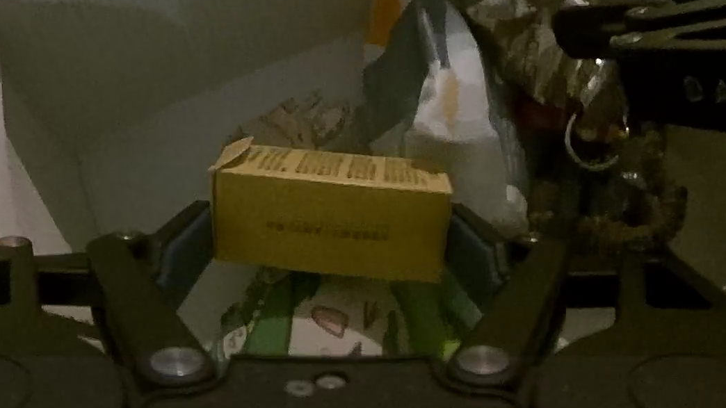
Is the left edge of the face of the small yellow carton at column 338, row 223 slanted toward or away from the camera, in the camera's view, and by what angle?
away by 8 degrees
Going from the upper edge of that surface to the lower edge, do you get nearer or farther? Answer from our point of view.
farther
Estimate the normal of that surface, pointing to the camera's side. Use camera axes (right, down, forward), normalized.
(-0.08, 0.31, -0.95)
